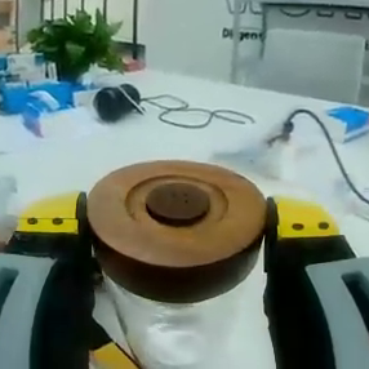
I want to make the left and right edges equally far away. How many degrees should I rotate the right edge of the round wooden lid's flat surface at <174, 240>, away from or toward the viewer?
turn it 1 deg toward the viewer

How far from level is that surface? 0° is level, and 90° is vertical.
2 deg

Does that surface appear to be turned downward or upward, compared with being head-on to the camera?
upward

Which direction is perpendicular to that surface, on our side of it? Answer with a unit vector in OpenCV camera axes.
[0.04, -0.81, -0.59]

